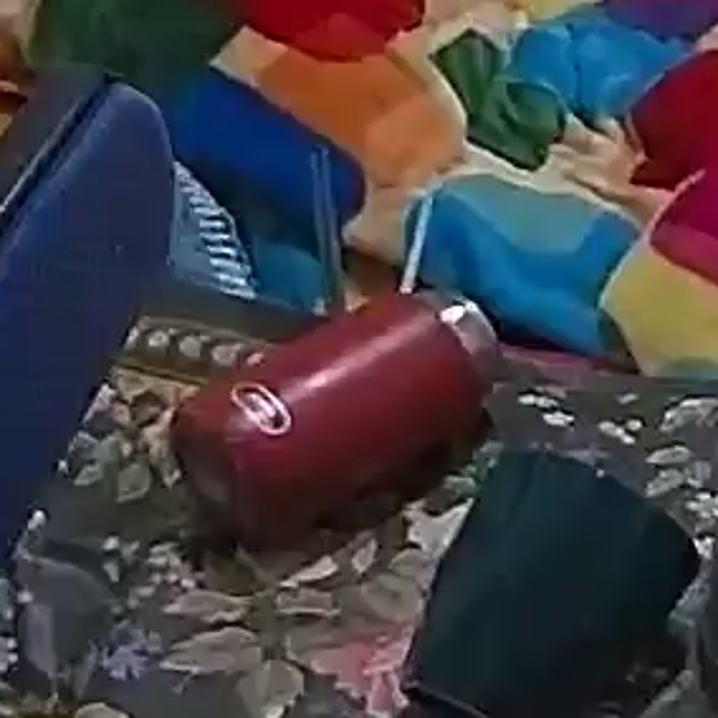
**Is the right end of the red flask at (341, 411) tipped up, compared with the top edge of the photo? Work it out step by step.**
Ends: right (490, 323); left (190, 496)
Result: Yes.

